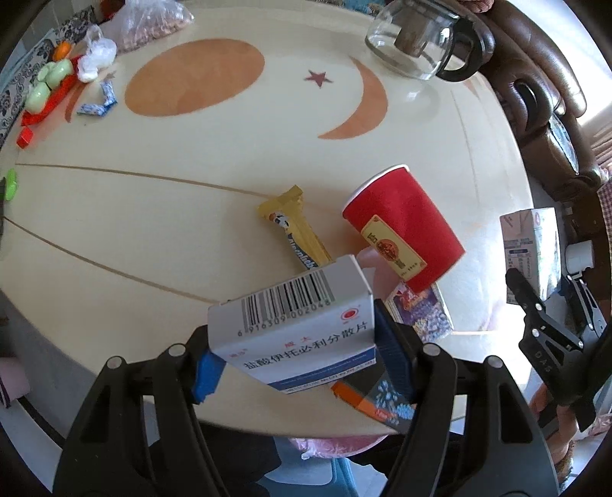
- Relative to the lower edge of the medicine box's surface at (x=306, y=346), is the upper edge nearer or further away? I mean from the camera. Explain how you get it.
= Normal (right, down, forward): x=0.25, y=0.61, z=-0.75
Result: nearer
